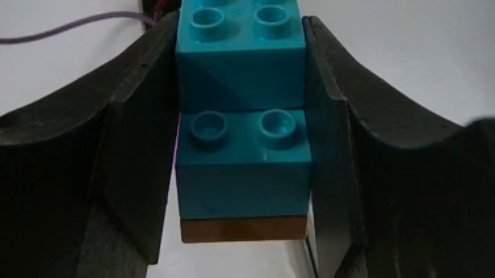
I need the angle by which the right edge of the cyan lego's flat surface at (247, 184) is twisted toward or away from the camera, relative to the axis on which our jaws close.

Away by 3°.

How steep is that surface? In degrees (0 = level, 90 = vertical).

64°.

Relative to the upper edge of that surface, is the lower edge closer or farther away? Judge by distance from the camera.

Farther away.

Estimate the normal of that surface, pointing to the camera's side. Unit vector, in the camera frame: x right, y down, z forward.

x=0.01, y=0.73, z=-0.69

